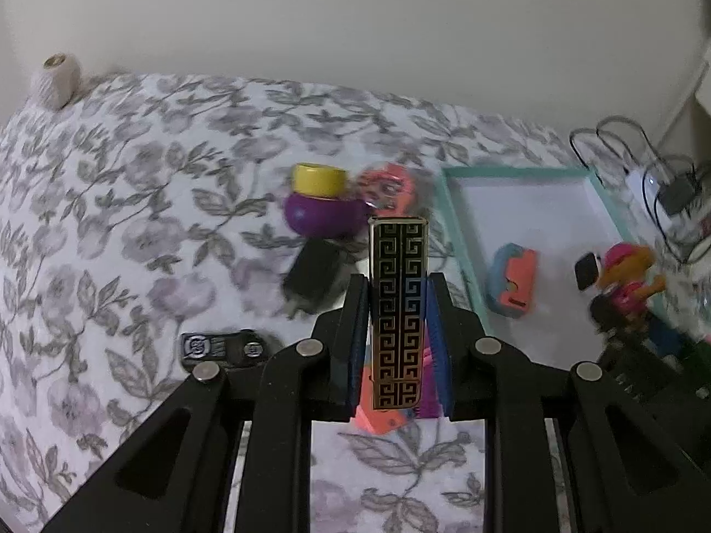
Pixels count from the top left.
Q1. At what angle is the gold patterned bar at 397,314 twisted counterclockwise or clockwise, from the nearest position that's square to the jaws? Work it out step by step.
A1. Ends: upper 397,217; lower 397,409
Axis, lower to upper (right, down, forward): (-0.01, -0.98, -0.21)
Fingers: (0.09, -0.45, 0.89)
Result: 0°

